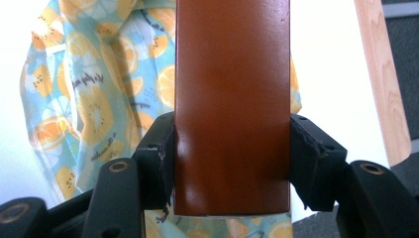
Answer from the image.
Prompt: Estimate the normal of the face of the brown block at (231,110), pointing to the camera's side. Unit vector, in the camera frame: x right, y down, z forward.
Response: [0.03, -0.04, -1.00]

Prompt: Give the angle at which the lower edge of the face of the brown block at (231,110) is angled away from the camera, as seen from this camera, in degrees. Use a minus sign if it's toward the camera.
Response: -4

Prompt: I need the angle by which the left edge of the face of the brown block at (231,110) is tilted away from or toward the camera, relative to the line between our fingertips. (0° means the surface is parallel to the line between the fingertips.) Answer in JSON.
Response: {"direction": "toward", "degrees": 1}

